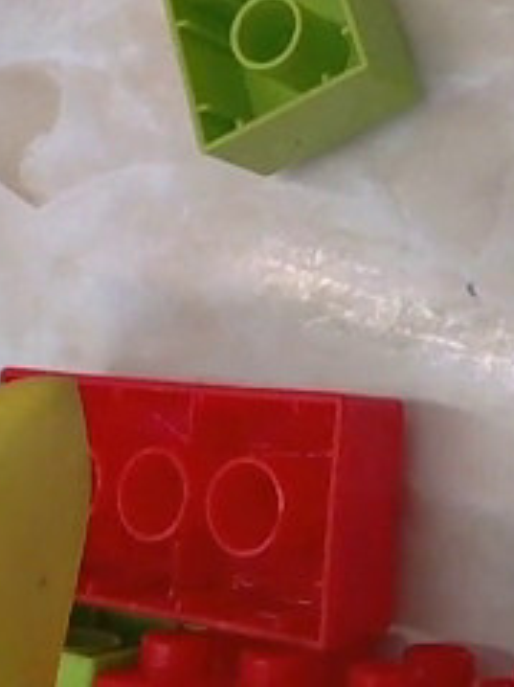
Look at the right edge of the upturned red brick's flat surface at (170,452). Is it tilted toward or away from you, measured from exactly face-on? Toward.
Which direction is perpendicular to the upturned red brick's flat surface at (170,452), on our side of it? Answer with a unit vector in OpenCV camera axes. (-0.50, -0.09, -0.86)
